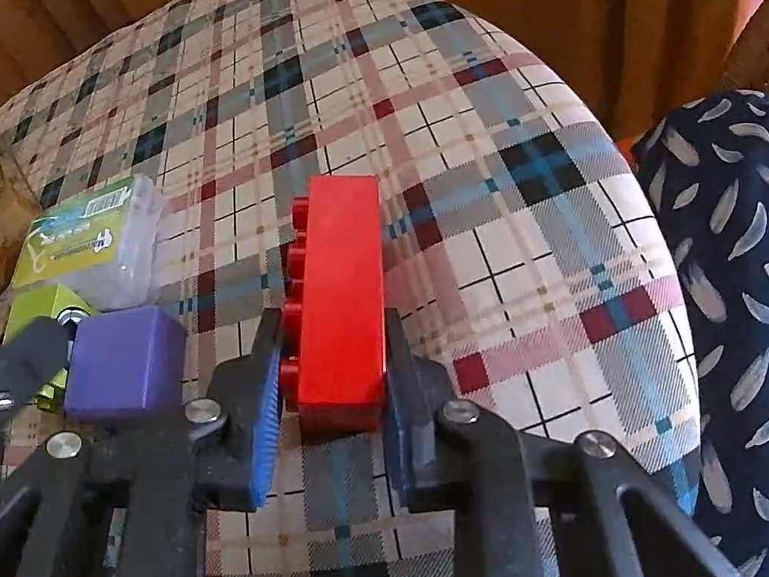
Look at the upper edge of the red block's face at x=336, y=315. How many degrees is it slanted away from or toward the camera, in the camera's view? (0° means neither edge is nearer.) 24 degrees away from the camera
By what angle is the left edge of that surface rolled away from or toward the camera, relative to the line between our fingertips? 0 degrees
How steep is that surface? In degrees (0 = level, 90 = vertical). 22 degrees
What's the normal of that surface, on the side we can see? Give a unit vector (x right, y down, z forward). [0.10, -0.46, -0.88]
